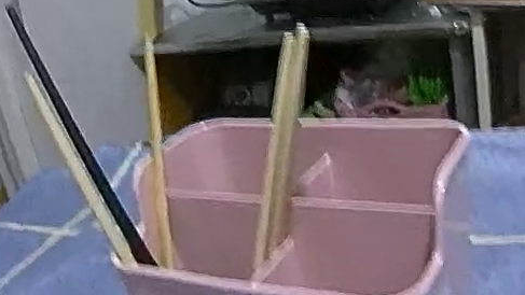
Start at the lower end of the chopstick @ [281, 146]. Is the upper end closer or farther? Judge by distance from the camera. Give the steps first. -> Ends: upper [297, 24]; lower [267, 268]
Axis, lower to upper (right, down, forward): x=0.10, y=-0.93, z=-0.36
Result: closer
